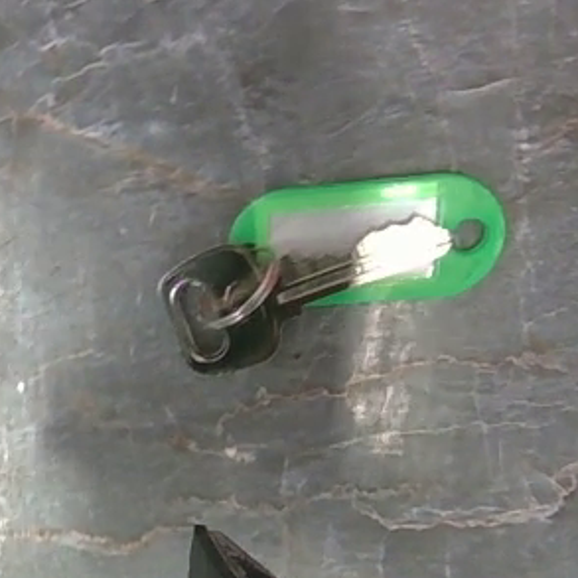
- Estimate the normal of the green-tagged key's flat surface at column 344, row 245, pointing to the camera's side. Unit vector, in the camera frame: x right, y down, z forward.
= x=0.03, y=0.12, z=-0.99
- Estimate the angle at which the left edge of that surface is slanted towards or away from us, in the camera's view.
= towards by 5°
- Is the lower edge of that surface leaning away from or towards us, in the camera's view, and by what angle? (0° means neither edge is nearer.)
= away by 4°
